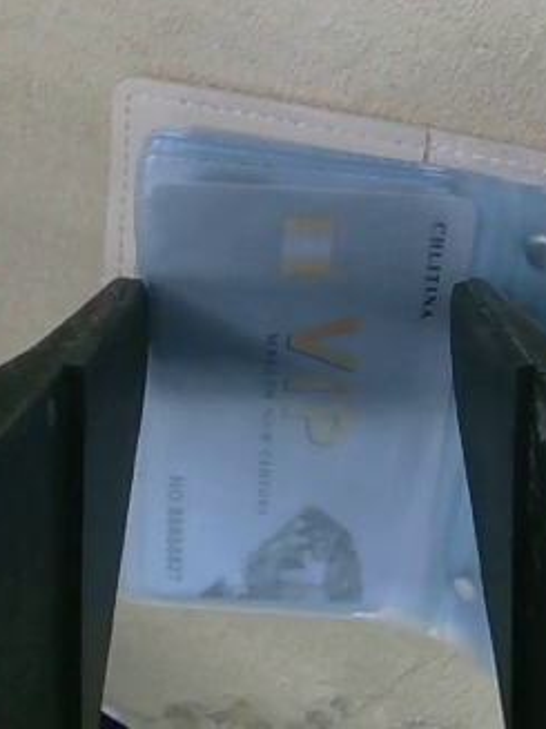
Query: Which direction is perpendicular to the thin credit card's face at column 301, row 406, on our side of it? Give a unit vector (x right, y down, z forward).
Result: (-0.12, 0.47, -0.87)
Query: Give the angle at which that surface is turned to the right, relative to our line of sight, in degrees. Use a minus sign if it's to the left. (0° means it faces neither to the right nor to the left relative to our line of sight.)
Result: -6
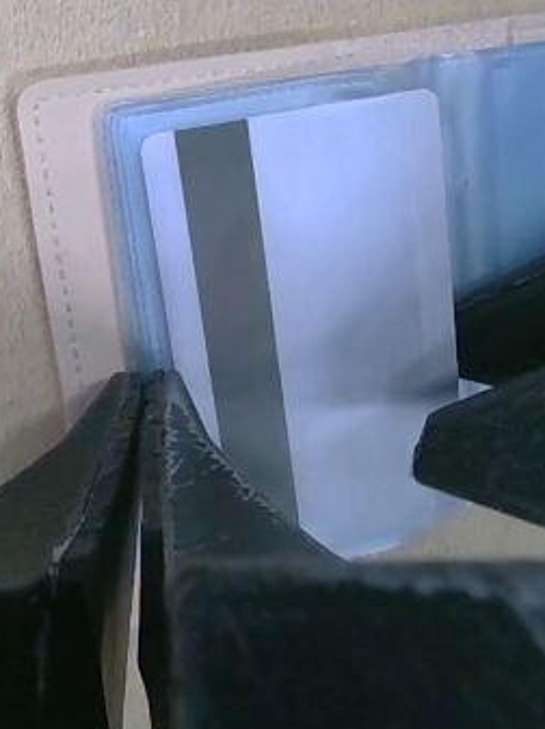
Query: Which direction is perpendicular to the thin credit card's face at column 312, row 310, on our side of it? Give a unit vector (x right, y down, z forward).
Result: (0.38, 0.25, -0.89)
